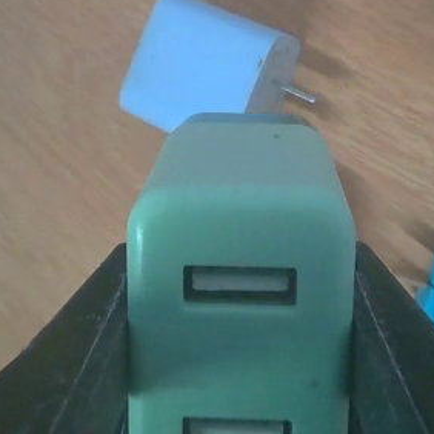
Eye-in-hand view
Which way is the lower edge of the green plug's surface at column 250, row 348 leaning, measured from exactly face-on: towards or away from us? away
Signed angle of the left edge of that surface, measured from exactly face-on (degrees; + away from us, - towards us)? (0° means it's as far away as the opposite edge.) 2
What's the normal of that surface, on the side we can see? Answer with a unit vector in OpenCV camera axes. x=-0.09, y=0.32, z=-0.94
